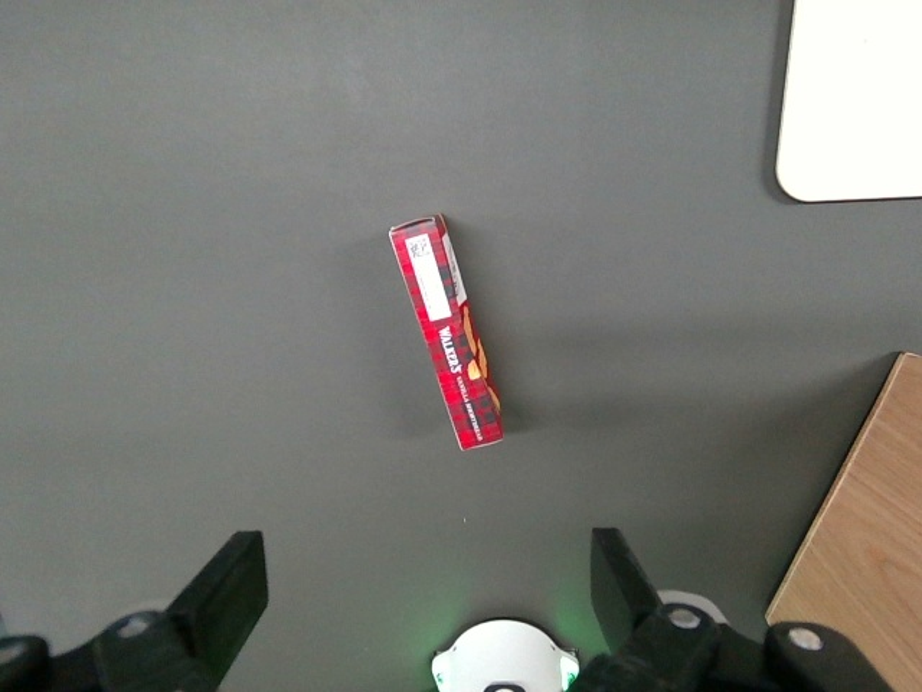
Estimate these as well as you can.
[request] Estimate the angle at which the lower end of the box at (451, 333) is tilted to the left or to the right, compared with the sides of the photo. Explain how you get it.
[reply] Ends: lower (486, 444); upper (415, 220)
Result: 18° right
